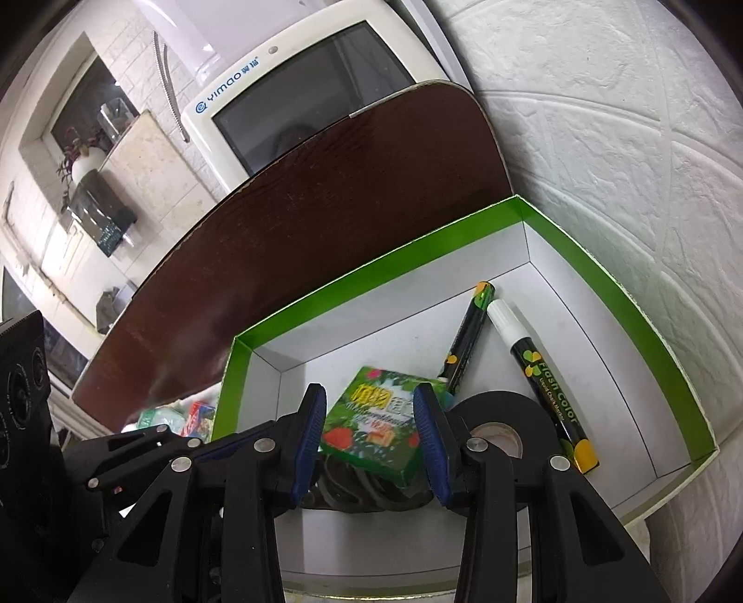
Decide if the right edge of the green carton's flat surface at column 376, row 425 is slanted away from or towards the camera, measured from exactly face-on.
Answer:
Towards
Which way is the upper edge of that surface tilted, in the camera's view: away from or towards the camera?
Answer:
Away
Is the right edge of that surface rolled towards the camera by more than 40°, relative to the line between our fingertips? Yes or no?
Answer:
No
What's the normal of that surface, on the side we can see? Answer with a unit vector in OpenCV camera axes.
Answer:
(-0.33, -0.78, -0.54)
